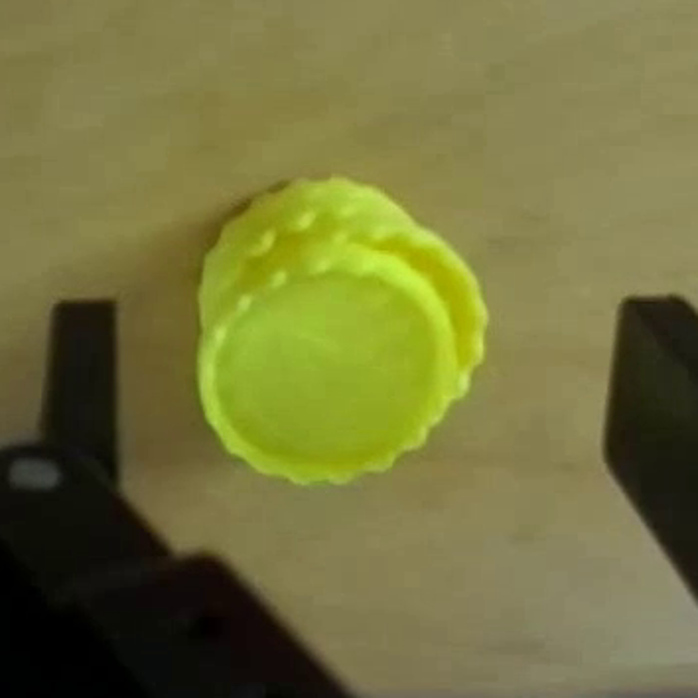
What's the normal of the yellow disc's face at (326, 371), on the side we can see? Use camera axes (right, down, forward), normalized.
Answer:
x=0.19, y=0.49, z=-0.85
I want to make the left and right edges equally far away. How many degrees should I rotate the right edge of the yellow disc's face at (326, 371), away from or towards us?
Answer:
Turn it 12° towards us.
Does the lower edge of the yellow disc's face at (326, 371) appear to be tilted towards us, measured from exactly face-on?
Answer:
No.
